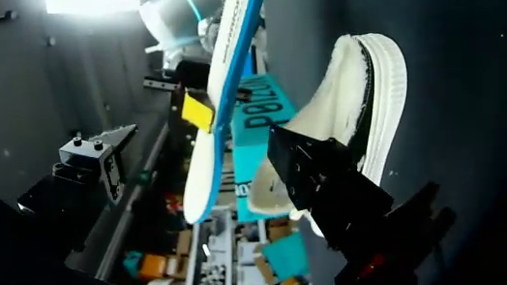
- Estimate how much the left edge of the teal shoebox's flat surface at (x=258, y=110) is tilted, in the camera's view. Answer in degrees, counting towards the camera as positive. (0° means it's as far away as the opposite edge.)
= -4
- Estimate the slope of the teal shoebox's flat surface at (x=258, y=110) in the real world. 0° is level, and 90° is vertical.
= 89°
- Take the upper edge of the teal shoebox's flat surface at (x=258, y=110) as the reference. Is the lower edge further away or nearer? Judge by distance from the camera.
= nearer
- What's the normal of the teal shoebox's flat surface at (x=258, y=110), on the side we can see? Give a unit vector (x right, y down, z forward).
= x=-0.03, y=-0.79, z=-0.61
